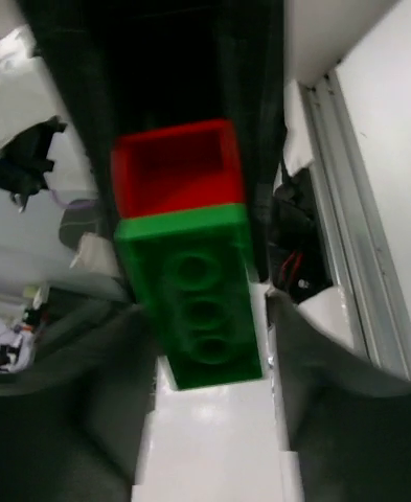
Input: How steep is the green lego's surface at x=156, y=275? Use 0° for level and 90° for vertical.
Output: 77 deg.
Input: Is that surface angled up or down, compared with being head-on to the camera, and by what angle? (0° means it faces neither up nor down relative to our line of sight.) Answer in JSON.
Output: {"direction": "down", "degrees": 39}
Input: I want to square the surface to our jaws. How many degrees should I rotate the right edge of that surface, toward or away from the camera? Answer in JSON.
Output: {"turn": "toward", "degrees": 1}
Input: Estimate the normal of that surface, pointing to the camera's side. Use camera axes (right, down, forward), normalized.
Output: (-0.04, 0.58, -0.82)
